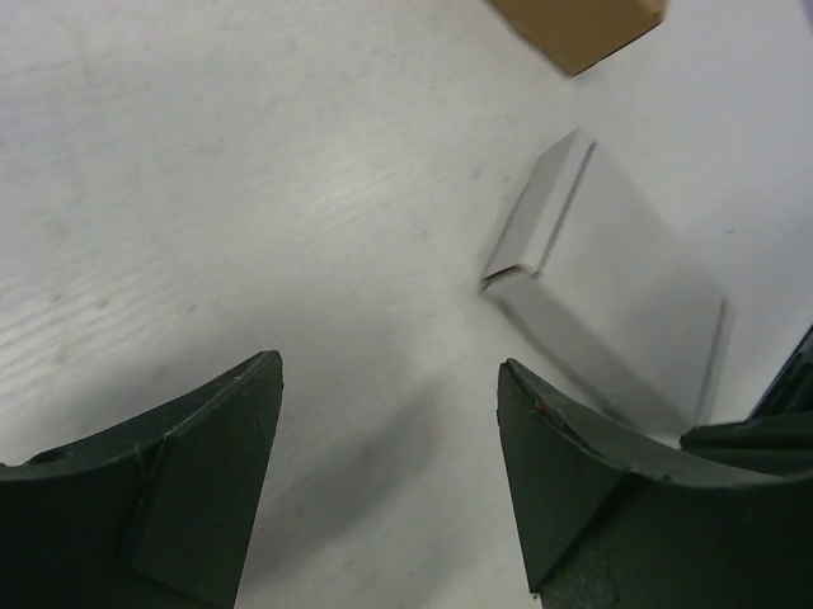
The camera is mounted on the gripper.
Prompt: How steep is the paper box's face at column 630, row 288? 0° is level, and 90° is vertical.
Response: 0°

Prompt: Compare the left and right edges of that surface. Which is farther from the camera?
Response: the right edge

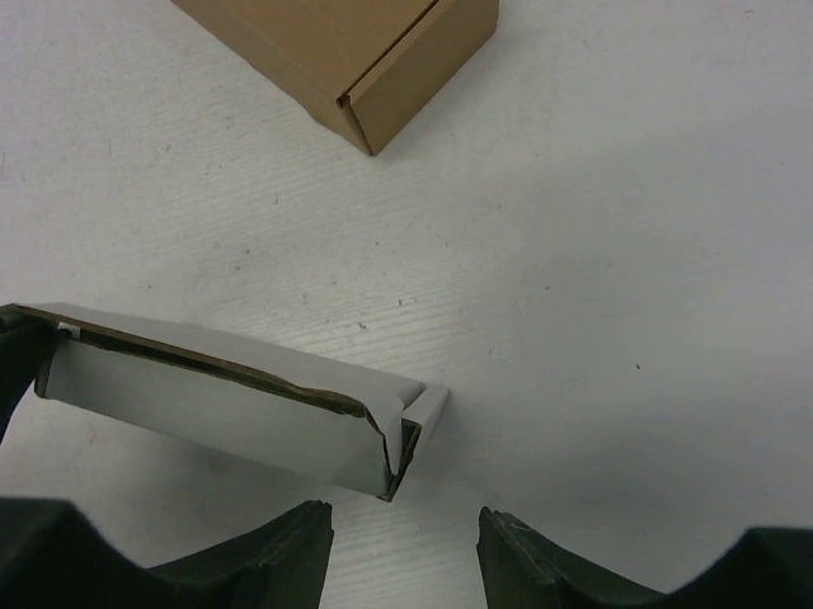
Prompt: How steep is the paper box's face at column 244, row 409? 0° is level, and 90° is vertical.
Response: 19°

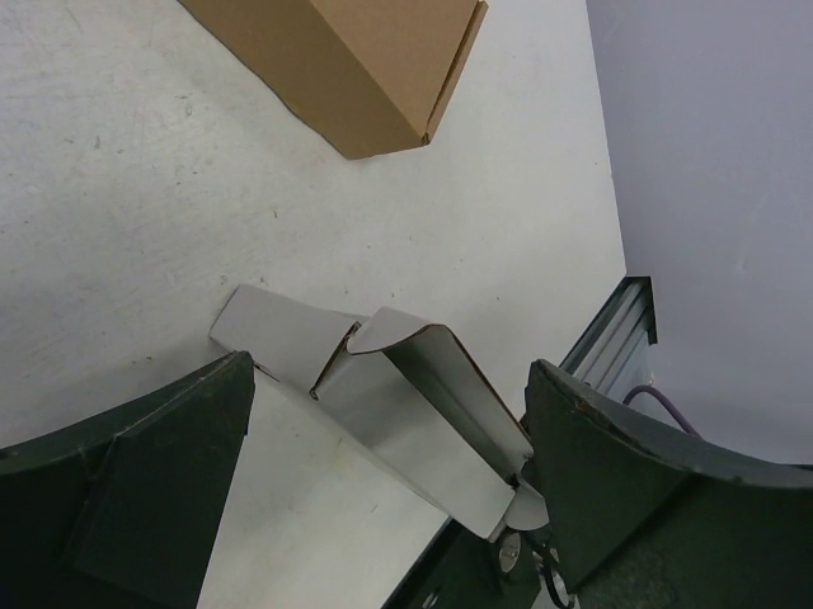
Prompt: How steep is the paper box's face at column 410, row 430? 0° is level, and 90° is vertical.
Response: 18°

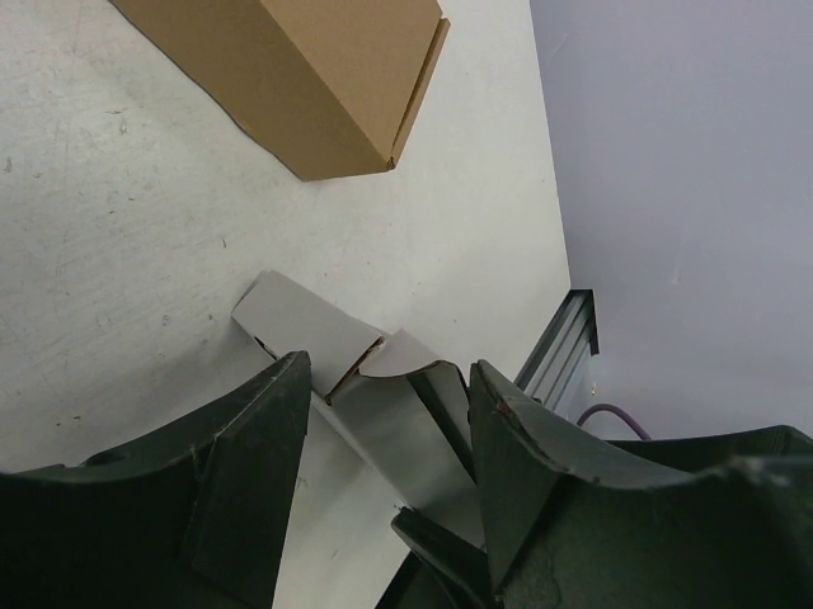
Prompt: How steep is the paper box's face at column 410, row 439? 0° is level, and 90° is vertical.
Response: 30°

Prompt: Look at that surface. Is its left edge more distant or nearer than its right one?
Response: nearer

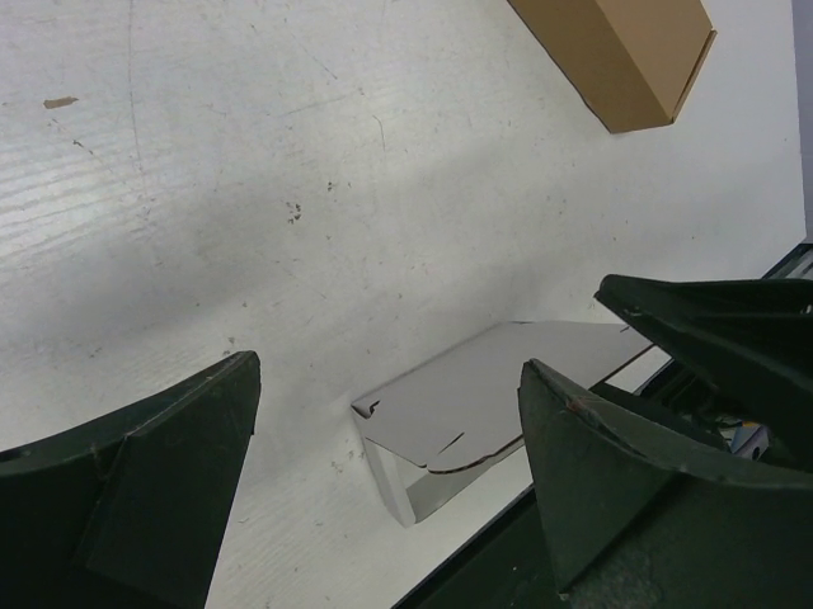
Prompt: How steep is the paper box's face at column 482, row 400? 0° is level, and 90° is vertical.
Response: 83°

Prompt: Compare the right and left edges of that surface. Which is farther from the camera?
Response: the left edge

